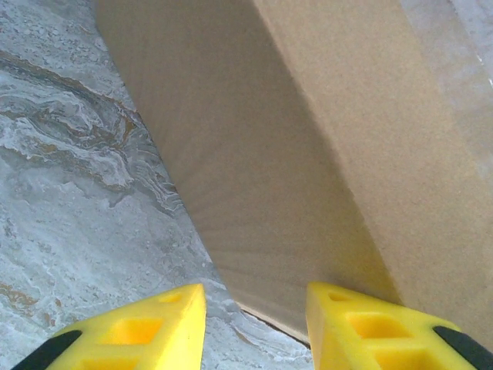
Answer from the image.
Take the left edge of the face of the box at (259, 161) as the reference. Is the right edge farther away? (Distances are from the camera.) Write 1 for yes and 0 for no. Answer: 0
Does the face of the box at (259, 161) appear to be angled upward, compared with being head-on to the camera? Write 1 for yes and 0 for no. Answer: 0
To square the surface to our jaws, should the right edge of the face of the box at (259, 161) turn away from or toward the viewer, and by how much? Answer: turn it 54 degrees away from the viewer
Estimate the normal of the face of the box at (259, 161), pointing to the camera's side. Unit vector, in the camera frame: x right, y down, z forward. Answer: x=-0.82, y=0.39, z=-0.43
